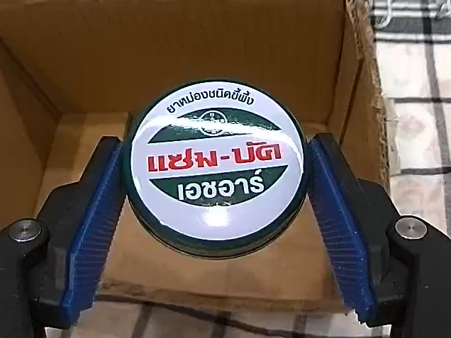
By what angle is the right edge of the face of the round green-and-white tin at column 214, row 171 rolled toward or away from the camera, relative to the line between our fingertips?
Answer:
toward the camera by 1°
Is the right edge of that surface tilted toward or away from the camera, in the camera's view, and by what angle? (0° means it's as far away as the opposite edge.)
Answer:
toward the camera by 1°
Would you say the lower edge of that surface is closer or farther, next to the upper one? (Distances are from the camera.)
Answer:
closer
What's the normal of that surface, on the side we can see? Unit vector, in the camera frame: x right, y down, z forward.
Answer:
(0.01, -0.35, -0.94)
